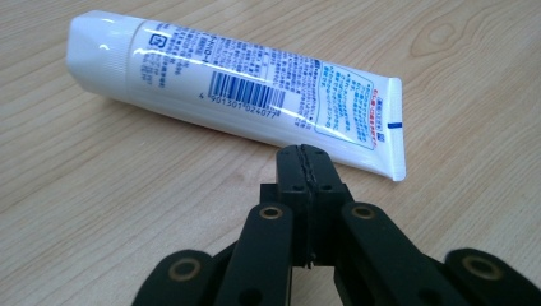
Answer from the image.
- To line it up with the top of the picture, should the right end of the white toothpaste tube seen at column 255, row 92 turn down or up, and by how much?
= Turn it up by 14°.
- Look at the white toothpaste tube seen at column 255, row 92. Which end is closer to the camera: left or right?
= Left.
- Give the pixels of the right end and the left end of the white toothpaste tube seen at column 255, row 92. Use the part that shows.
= column 420, row 135 and column 67, row 45
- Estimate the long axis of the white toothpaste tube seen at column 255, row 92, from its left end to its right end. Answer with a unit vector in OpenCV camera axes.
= (0.96, 0.20, 0.21)
